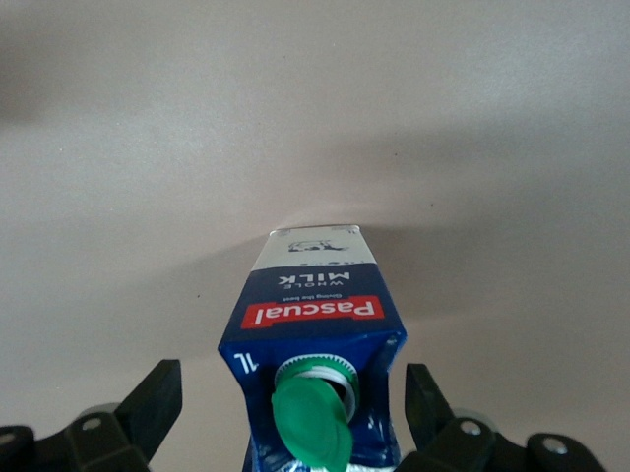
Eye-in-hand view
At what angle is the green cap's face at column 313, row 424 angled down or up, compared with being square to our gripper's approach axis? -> Up by 7°
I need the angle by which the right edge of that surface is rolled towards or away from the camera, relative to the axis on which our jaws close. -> Towards by 25°
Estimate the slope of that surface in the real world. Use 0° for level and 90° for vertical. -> 30°
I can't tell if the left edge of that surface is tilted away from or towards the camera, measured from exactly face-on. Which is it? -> Away
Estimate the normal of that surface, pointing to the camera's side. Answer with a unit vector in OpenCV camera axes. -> [-0.44, -0.03, -0.90]
